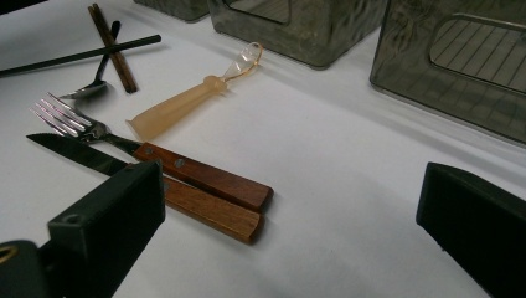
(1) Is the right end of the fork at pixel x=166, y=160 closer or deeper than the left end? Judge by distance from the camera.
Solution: closer
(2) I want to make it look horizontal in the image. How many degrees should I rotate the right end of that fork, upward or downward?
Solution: turn it up by 22°
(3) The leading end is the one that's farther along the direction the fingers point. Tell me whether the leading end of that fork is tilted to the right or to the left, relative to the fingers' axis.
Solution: left
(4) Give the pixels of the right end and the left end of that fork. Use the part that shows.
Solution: x=269, y=201 and x=32, y=107
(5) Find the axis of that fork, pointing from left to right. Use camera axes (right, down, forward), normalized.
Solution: (0.87, 0.27, -0.41)
